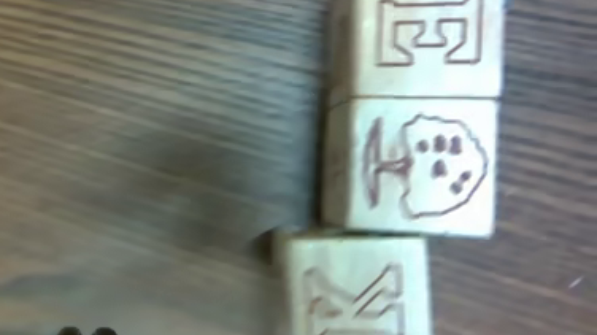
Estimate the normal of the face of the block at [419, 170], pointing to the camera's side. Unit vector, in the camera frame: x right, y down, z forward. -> x=0.15, y=-0.05, z=-0.99
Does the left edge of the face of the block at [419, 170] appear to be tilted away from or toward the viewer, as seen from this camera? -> toward
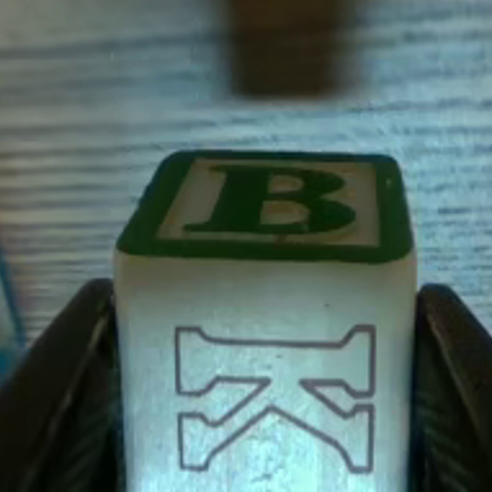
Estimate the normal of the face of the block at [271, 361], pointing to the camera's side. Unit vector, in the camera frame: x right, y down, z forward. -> x=-0.02, y=0.39, z=-0.92
